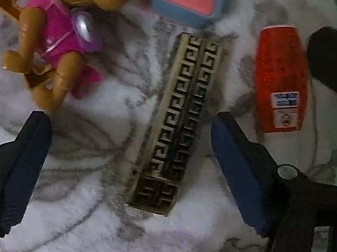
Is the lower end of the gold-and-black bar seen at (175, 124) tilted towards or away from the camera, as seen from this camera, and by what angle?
towards by 5°

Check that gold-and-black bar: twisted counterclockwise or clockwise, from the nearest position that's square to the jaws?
clockwise

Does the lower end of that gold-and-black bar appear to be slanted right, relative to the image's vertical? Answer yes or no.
no

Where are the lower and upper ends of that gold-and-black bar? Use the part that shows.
(144, 212) and (202, 33)

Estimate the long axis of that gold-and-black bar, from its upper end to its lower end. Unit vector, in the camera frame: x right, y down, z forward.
(-0.30, 0.95, -0.06)

